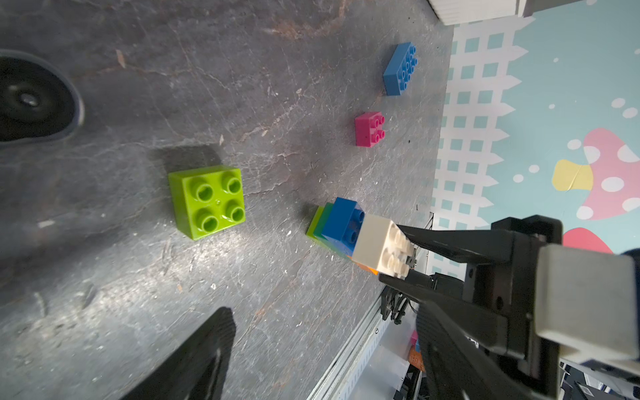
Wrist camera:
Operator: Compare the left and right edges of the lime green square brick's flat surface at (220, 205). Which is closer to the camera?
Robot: Left.
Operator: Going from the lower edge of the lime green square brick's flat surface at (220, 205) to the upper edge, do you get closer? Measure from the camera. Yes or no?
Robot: Yes.
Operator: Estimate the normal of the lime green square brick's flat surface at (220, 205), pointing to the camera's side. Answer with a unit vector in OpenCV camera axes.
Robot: [0.77, 0.18, -0.61]
